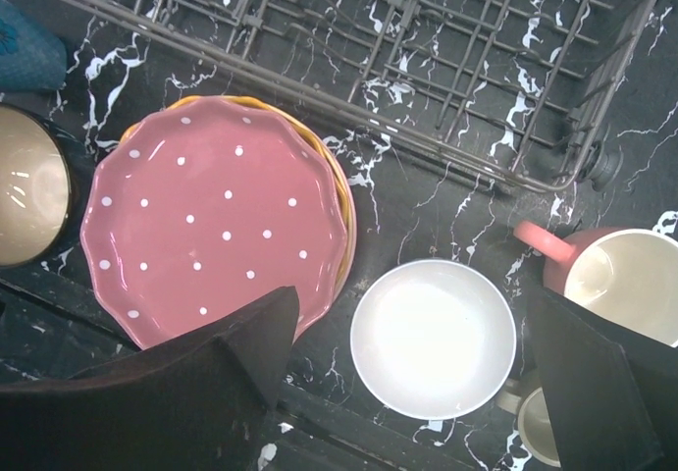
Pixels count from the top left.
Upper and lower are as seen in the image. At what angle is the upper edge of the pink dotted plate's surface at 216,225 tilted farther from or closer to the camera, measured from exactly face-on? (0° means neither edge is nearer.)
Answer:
0 degrees
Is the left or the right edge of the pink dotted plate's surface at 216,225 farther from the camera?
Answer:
The left edge
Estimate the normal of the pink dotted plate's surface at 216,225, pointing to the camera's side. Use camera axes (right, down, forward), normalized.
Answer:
(-0.22, 0.01, -0.97)
